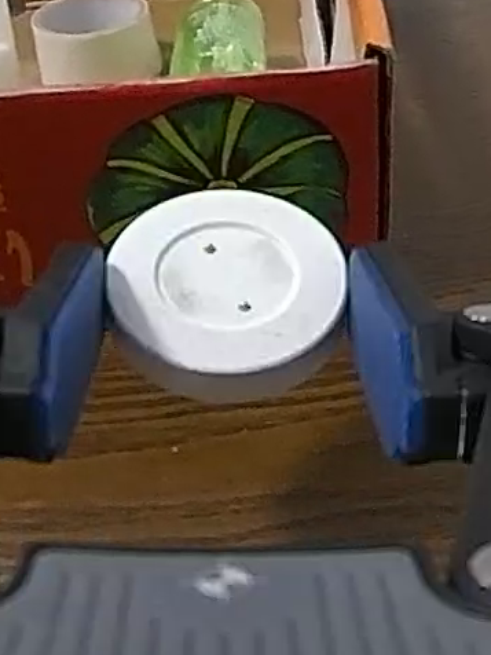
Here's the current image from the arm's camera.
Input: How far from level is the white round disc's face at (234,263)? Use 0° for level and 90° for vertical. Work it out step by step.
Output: Normal (right, down, forward): (-0.03, -0.69, -0.73)
Up: (-0.08, -0.76, -0.64)
Result: 7°
